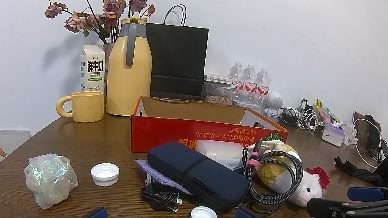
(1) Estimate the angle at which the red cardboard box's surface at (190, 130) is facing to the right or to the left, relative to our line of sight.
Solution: 10° right
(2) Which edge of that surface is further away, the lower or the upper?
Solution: lower
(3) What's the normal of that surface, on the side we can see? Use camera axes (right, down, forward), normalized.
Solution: (0.18, 0.27, -0.95)
